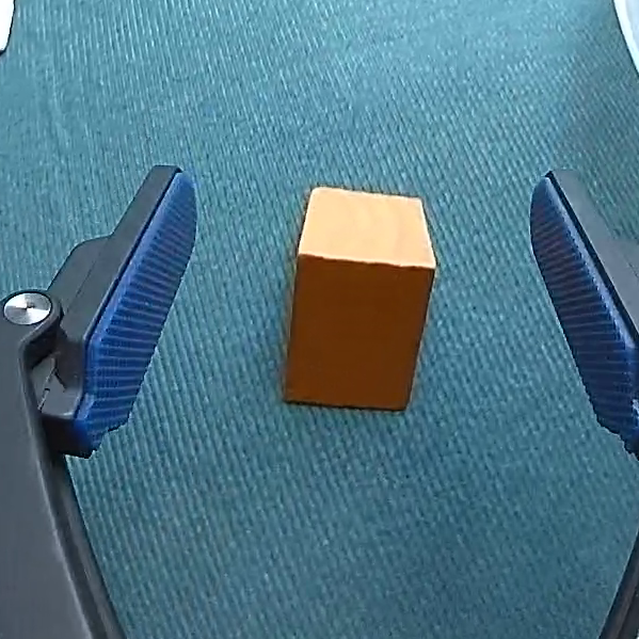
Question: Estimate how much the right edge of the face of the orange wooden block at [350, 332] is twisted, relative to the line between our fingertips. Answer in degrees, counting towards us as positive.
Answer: 1

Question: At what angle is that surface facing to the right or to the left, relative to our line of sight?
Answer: left by 1 deg

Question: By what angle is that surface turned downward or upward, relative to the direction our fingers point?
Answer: up by 4 deg

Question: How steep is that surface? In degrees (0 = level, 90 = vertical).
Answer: 51 deg

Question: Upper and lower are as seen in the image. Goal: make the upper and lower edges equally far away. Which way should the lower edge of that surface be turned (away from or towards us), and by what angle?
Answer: turn it towards us by 40 deg

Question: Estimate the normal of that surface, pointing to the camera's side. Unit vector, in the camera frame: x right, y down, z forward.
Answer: (-0.06, 0.62, -0.78)

